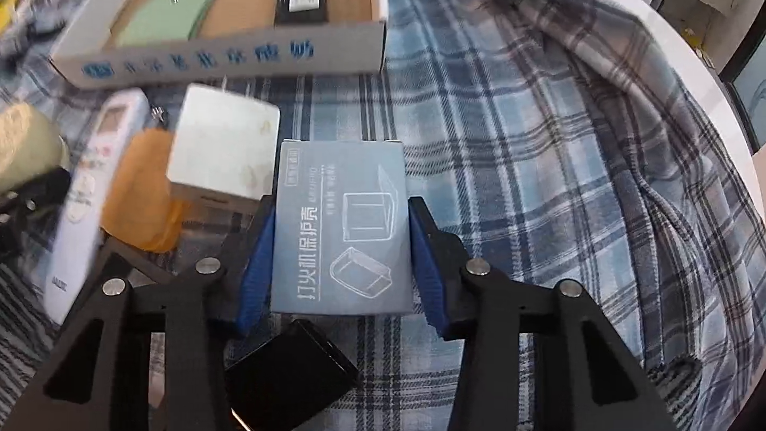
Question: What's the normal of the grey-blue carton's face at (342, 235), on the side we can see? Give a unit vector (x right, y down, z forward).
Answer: (0.11, -0.25, -0.96)

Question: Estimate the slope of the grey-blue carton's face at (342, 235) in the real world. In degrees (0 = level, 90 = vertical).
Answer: 5°.

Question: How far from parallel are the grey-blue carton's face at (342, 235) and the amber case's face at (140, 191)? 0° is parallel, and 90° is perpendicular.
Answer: 4°.

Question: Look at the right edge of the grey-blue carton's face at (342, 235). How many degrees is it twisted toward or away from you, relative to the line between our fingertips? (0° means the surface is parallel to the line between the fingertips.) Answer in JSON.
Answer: {"direction": "toward", "degrees": 1}

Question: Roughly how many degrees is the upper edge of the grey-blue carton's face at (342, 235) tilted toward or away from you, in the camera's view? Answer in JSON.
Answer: {"direction": "away", "degrees": 11}

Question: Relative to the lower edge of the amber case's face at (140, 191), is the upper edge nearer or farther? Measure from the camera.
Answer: Farther.

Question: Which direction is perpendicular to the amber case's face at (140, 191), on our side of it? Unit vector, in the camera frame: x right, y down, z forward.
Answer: (0.05, -0.29, -0.96)

